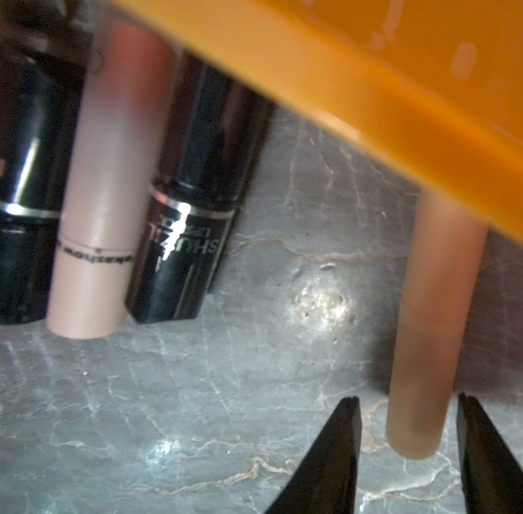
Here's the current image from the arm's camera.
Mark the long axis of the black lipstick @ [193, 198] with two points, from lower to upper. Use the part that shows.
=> [156, 324] and [229, 76]
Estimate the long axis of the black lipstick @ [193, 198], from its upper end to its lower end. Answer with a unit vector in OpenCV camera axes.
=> (-0.30, 0.87, 0.39)
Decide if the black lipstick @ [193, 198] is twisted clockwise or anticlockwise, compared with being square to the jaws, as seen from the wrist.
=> clockwise
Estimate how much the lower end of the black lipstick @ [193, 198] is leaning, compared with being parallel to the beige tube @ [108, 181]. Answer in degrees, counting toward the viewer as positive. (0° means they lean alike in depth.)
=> 0
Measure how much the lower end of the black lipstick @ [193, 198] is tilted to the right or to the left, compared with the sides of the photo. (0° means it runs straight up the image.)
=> 16 degrees to the left
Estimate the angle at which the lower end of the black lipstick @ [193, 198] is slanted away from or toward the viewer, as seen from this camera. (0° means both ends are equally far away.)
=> 20 degrees away from the viewer
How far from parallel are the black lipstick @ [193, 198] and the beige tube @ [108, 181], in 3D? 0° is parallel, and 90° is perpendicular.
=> 2 degrees
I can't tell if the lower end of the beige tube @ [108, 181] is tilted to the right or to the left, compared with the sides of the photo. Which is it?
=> to the left
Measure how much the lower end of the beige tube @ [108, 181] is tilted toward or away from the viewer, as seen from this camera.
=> 21 degrees away from the viewer
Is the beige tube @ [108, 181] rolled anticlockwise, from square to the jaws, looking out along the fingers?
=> no
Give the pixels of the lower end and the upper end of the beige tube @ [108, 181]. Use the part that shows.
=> [79, 338] and [137, 22]
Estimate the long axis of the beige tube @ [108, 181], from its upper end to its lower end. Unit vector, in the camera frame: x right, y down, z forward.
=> (-0.27, 0.88, 0.40)
